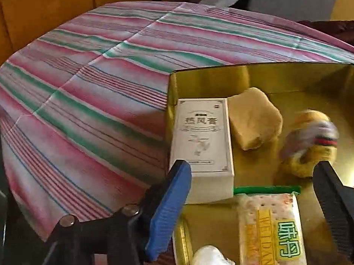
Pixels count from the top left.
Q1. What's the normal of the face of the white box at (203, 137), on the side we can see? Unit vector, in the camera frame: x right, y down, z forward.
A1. [-0.11, -0.67, -0.73]

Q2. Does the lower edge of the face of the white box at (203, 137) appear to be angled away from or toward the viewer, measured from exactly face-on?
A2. Toward

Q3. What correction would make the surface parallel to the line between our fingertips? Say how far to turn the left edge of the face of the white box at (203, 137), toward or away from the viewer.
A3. Turn it 6° away from the viewer

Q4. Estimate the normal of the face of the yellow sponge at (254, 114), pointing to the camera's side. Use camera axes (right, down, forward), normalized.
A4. [-0.18, -0.56, -0.81]

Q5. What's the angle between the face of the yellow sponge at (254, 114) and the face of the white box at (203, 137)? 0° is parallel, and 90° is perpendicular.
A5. 9°

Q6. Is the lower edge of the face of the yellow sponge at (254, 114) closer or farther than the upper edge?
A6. Closer

